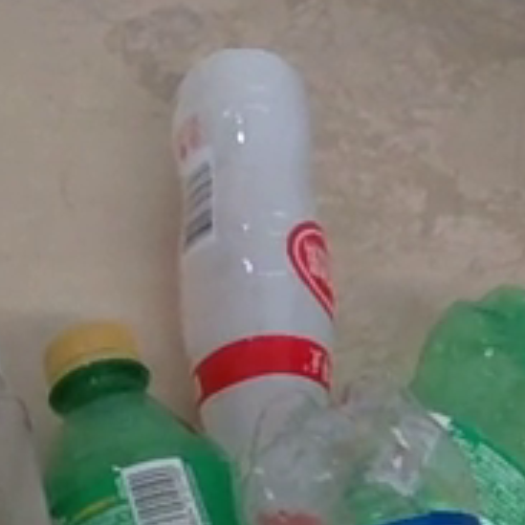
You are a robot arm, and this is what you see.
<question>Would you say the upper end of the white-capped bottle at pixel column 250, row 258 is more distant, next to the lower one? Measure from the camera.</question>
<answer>yep</answer>
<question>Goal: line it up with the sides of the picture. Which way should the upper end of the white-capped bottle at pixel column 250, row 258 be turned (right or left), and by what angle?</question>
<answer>turn it 2 deg right</answer>
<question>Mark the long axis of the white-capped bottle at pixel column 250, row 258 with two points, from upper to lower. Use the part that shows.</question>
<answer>column 243, row 49 and column 256, row 462</answer>
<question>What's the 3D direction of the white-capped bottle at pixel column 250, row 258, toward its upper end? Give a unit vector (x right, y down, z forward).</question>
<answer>x=-0.03, y=-0.86, z=0.51</answer>
